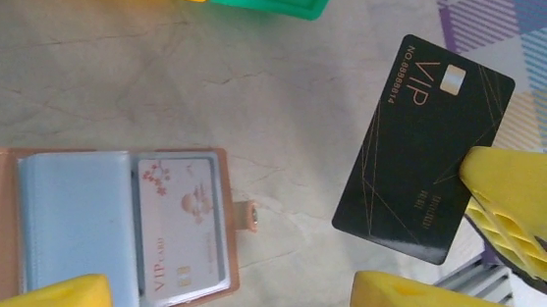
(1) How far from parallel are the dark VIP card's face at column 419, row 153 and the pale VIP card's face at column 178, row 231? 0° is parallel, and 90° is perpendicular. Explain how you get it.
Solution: Normal (right, down, forward): x=0.17, y=0.07, z=-0.98
Other normal: x=0.71, y=-0.14, z=-0.69
Result: 38 degrees.
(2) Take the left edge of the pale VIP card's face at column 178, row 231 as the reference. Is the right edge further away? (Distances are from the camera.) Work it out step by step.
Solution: Normal (right, down, forward): x=0.71, y=-0.14, z=-0.69
Result: Yes.
